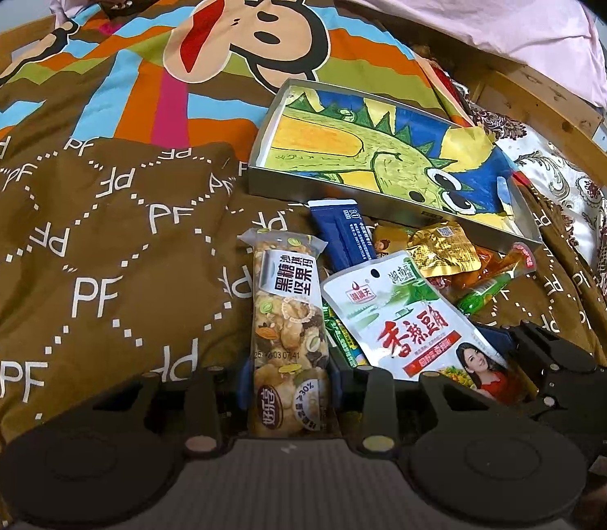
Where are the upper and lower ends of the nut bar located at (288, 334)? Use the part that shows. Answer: (285, 228) and (291, 438)
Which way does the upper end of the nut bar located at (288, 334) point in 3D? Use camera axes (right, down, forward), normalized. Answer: x=-0.05, y=-0.77, z=0.64
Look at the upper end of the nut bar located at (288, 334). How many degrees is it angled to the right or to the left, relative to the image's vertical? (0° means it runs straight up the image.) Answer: to the left by 2 degrees
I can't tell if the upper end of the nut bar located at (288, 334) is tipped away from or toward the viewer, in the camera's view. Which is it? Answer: away from the viewer
